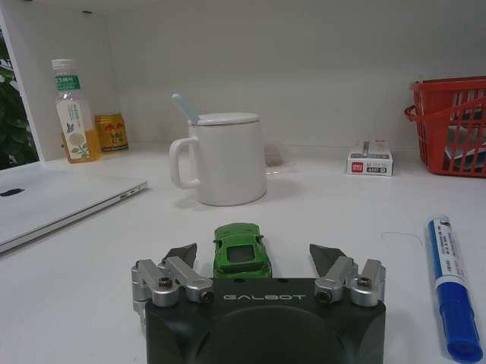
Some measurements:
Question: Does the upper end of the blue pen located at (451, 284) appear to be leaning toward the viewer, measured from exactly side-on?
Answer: No.

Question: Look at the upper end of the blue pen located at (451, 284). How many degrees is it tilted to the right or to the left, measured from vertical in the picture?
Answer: 11° left.

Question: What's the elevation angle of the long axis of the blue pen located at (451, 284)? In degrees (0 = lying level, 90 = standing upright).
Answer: 0°.

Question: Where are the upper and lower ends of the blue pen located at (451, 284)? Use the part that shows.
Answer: (439, 216) and (467, 362)

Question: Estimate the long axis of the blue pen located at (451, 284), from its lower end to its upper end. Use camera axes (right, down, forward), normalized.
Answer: (0.47, -0.31, 0.83)

